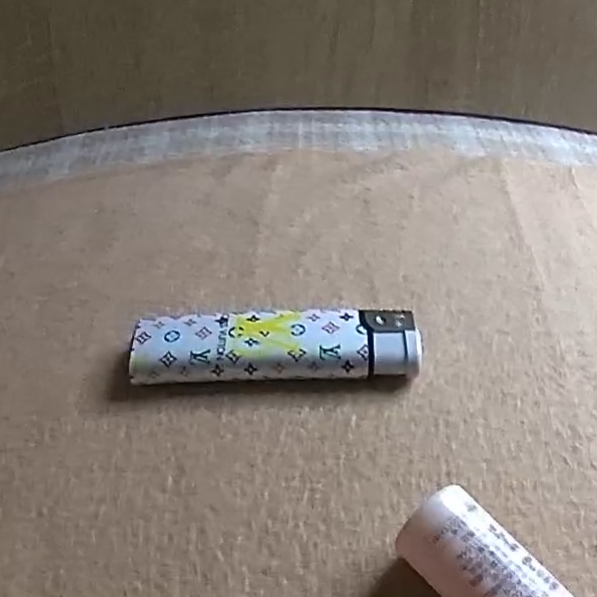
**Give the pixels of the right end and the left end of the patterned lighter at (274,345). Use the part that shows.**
(421,343) and (128,354)

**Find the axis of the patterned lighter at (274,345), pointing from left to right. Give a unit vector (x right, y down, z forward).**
x=1.00, y=-0.02, z=-0.04

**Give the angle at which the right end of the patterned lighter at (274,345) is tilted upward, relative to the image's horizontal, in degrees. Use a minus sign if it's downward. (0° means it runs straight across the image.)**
2

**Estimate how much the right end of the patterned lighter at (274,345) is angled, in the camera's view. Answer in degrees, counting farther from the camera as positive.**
-5

